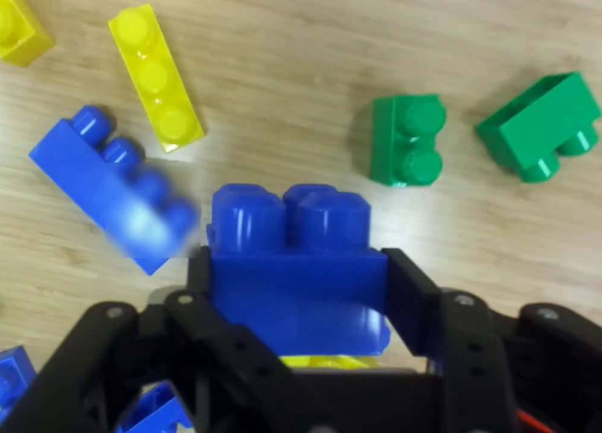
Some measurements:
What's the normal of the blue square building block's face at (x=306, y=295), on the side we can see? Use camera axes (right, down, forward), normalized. [0.26, 0.13, -0.96]
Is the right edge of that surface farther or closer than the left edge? Farther
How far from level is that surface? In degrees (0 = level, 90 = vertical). 6°
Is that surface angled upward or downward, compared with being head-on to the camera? Down
